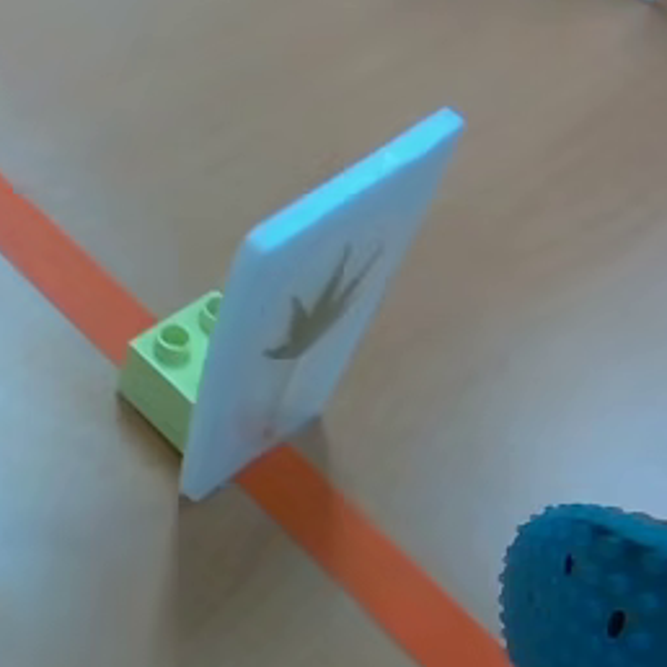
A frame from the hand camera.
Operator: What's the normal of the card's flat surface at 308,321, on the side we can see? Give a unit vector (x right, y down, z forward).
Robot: (0.73, 0.61, -0.31)
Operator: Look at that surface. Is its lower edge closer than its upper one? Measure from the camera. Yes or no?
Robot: No
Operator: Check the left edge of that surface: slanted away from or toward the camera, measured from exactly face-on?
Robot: Toward
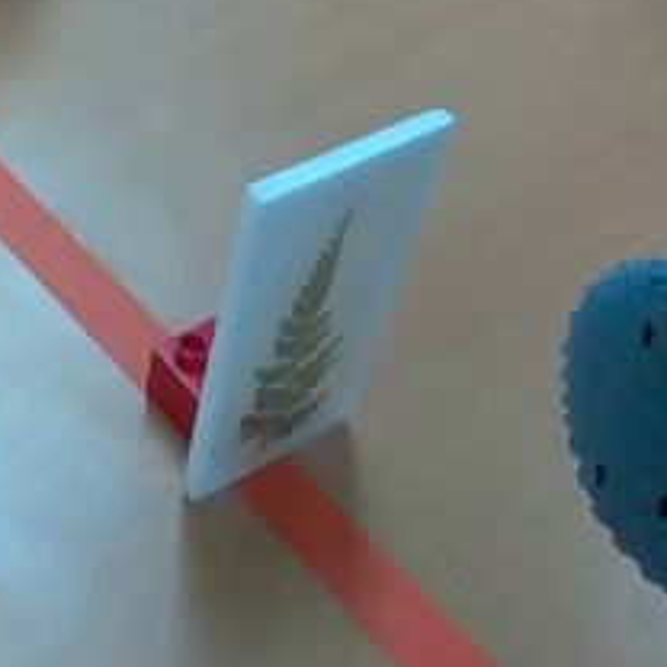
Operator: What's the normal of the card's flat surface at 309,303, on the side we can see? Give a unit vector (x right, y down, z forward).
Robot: (0.63, 0.64, -0.44)
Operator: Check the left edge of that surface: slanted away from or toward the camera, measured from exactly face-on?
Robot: Toward
